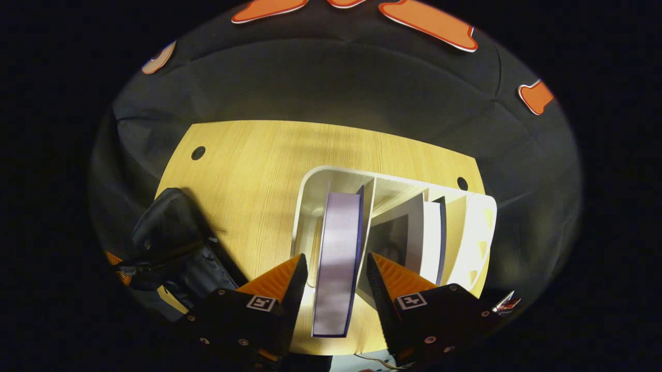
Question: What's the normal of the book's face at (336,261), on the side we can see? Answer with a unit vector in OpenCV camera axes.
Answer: (0.14, -0.37, -0.92)

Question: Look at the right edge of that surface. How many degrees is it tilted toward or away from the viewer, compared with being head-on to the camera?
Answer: away from the viewer by 10°

